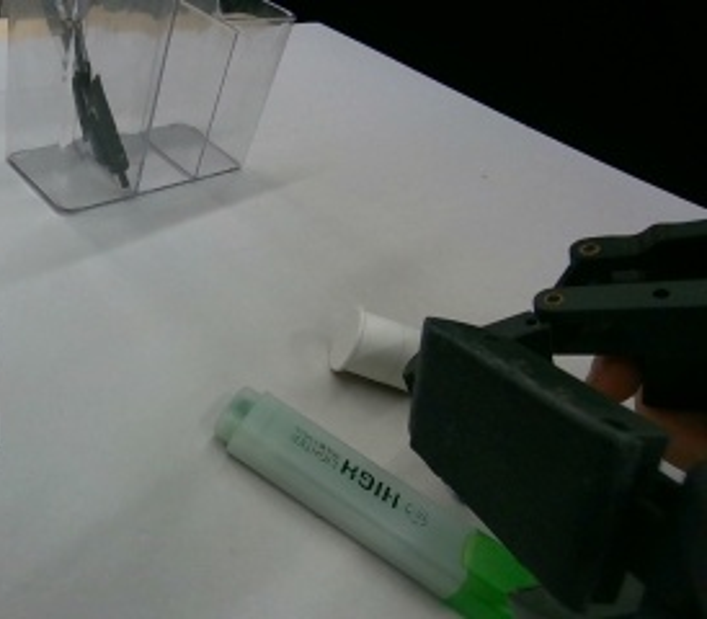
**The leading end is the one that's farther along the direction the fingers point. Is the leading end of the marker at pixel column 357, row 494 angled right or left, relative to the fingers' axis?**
Left

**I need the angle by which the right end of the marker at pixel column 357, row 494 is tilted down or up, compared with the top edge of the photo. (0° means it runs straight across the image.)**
34 degrees down

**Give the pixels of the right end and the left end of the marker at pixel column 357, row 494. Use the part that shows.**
column 523, row 607 and column 226, row 404

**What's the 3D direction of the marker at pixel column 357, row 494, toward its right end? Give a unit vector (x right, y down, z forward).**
(0.85, 0.52, -0.03)

